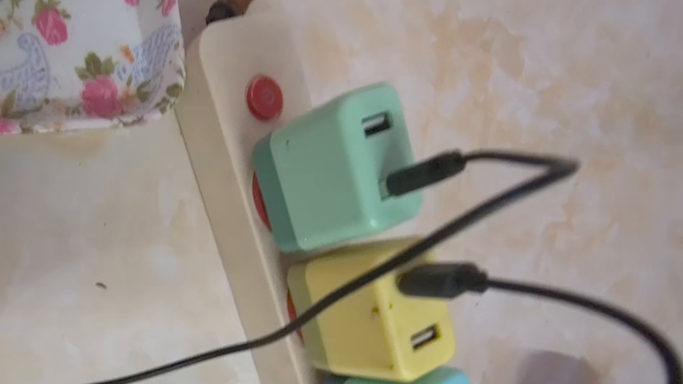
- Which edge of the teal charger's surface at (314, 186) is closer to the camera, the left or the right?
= the right edge
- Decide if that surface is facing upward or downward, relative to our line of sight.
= downward
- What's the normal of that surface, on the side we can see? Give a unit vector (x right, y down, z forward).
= x=-0.61, y=0.20, z=-0.77
